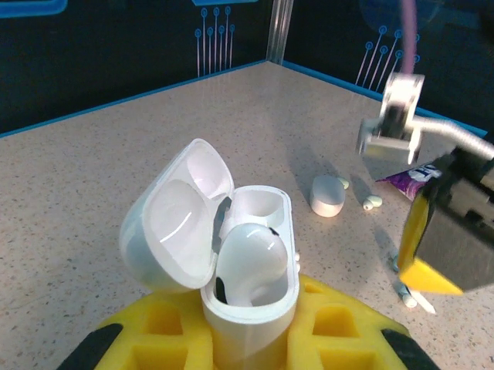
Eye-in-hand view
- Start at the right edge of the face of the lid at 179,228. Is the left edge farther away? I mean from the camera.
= Nope
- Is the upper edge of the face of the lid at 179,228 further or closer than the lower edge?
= Further
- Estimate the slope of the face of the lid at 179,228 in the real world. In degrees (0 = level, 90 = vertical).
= 47 deg
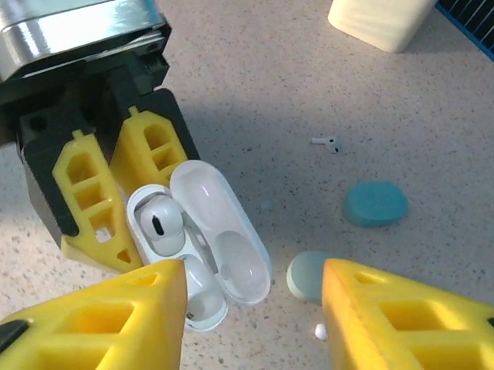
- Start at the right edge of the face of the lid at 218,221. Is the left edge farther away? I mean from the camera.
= Yep
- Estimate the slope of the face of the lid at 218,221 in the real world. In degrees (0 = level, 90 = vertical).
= 31 deg
